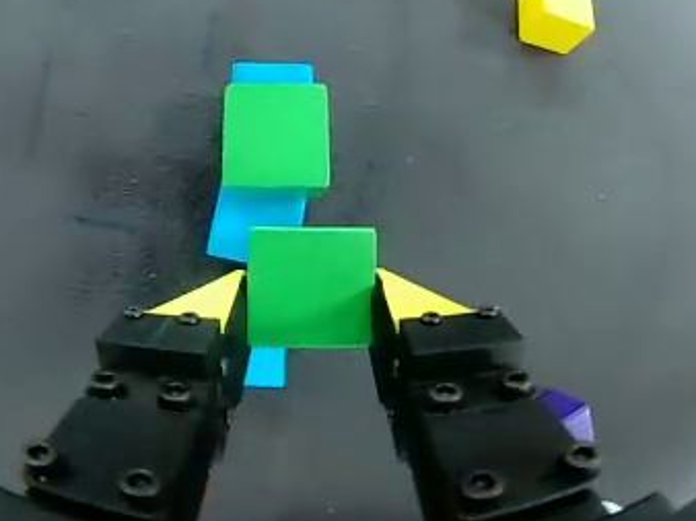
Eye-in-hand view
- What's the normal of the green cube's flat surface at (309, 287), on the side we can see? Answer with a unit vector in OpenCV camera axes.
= x=0.11, y=0.07, z=-0.99
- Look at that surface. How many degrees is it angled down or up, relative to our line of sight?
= 8 degrees down.
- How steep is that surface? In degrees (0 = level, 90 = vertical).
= 2 degrees.
